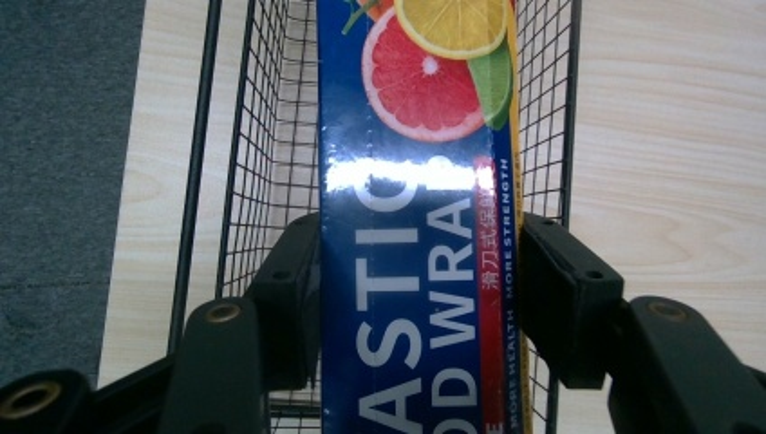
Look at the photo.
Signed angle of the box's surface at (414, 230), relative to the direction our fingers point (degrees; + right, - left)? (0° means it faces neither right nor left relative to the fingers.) -1
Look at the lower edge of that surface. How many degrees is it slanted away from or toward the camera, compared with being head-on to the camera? Toward the camera by 3 degrees.
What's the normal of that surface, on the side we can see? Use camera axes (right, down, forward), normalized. [-0.02, -0.09, -1.00]
